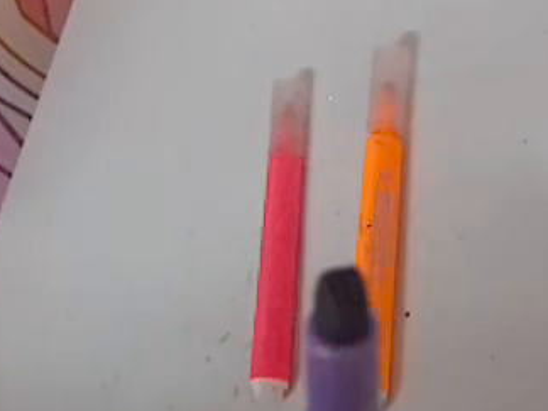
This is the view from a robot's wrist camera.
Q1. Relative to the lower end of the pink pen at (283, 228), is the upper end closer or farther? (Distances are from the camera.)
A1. farther

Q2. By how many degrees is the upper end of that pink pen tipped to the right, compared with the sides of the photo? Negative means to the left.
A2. 4

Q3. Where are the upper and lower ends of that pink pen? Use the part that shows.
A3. (294, 70) and (271, 394)

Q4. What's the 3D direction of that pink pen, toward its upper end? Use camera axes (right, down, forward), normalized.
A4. [0.06, -0.89, 0.46]

